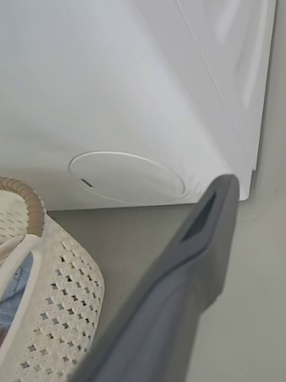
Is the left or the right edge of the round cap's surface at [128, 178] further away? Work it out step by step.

Normal (right, down, forward): [-0.21, 0.88, -0.42]
Result: left

